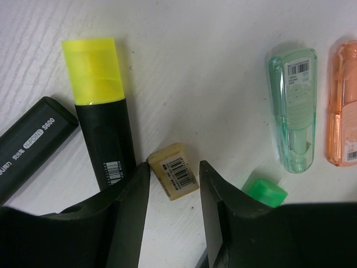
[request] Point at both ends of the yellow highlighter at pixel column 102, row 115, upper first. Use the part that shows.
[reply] column 86, row 38 and column 117, row 186
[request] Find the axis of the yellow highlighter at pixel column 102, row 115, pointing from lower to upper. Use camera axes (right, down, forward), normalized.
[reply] [-0.08, -0.93, -0.35]
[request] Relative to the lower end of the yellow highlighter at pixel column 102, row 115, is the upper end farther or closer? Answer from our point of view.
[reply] Closer
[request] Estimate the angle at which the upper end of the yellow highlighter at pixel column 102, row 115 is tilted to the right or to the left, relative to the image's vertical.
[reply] 12 deg to the left
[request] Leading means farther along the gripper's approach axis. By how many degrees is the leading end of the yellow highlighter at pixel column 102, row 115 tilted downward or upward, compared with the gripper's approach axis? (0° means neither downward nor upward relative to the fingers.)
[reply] 62 deg upward
